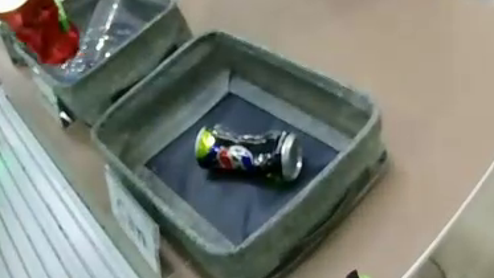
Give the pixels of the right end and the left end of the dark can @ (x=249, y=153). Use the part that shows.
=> (x=303, y=159) and (x=195, y=148)
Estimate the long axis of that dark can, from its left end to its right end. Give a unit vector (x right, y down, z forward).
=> x=0.92, y=0.08, z=-0.39
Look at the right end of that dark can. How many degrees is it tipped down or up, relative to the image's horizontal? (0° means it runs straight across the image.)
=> 6 degrees down
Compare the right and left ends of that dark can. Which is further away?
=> The left end
